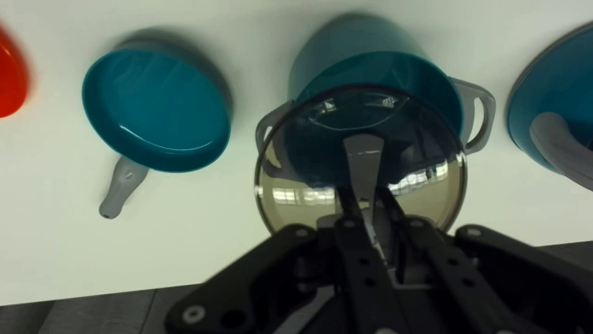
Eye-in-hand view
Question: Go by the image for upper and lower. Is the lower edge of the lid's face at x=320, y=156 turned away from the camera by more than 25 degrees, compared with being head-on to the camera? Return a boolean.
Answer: false

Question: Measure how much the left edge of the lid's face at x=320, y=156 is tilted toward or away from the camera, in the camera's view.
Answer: 0 degrees

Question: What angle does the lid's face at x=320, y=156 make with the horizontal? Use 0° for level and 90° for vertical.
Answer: 22 degrees

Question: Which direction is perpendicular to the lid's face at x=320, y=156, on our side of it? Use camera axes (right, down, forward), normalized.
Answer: [-0.07, 0.31, -0.95]

